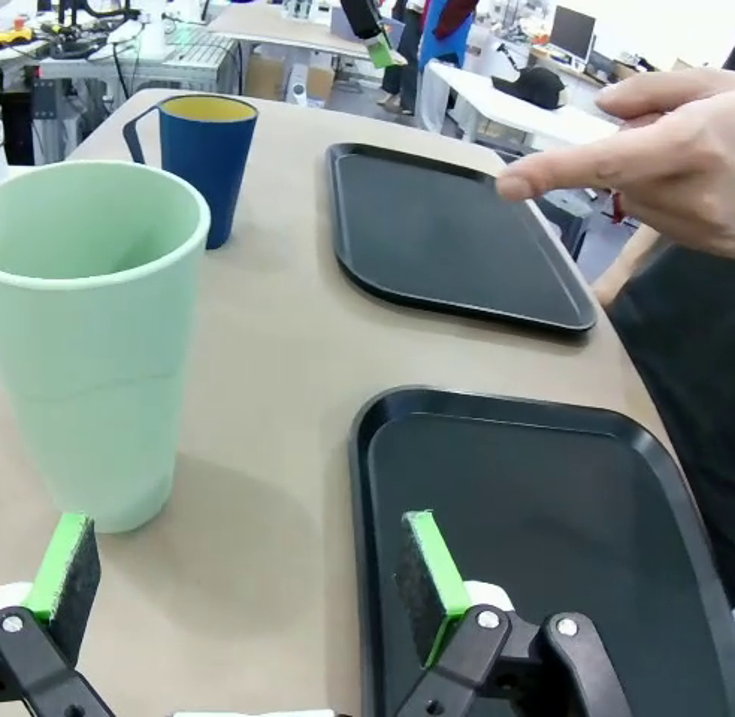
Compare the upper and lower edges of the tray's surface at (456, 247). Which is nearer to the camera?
the lower edge
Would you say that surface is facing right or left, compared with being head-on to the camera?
right
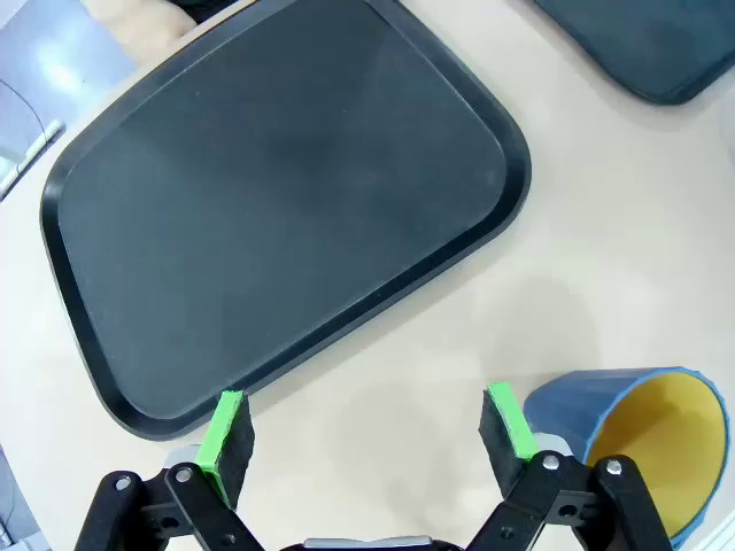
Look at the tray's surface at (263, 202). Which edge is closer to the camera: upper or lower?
the lower edge
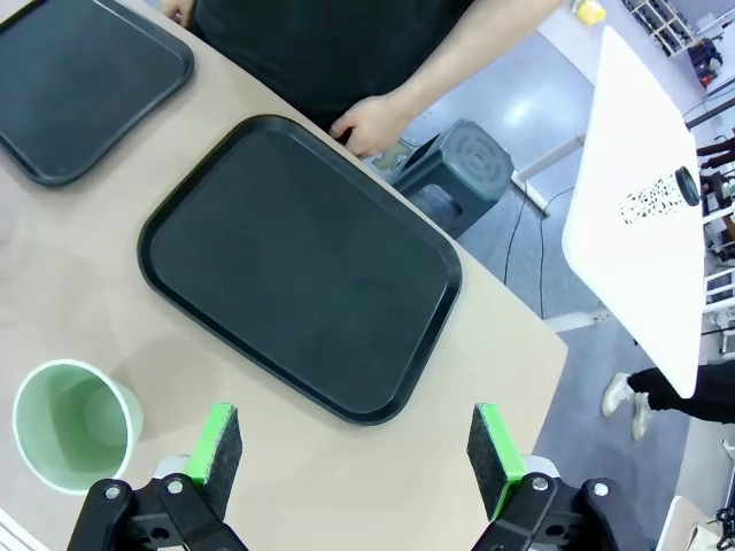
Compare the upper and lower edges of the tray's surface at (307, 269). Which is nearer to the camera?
the lower edge
